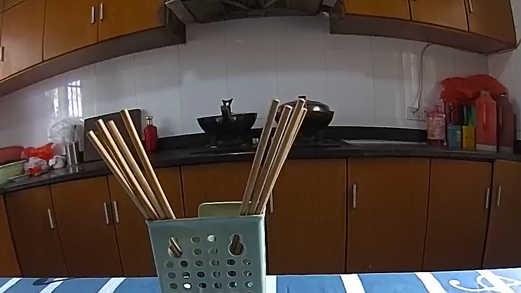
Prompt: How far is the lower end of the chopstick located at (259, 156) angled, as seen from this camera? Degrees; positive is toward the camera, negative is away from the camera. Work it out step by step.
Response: Ends: lower (241, 215); upper (277, 99)
Axis, upper to lower (right, down, forward): x=-0.26, y=0.88, z=0.39
Result: -26

